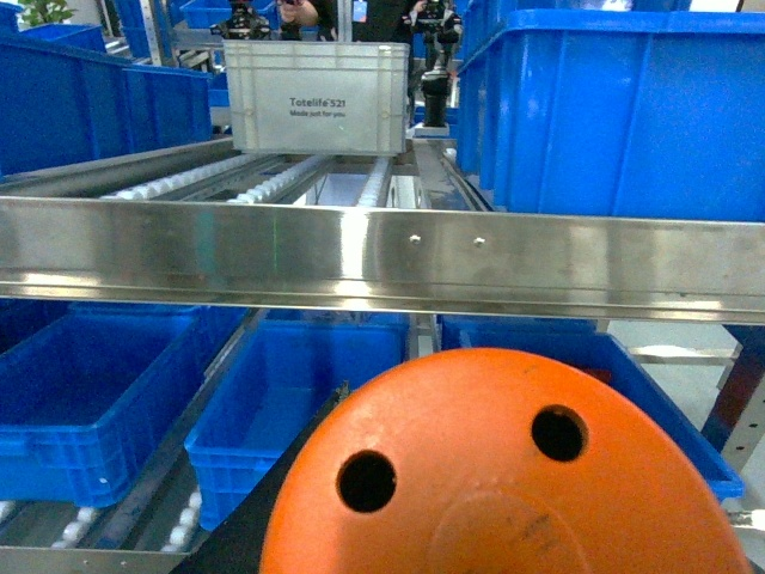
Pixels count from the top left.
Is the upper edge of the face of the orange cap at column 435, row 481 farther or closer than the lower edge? Farther.
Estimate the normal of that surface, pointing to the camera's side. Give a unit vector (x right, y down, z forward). [-0.13, -0.58, -0.80]
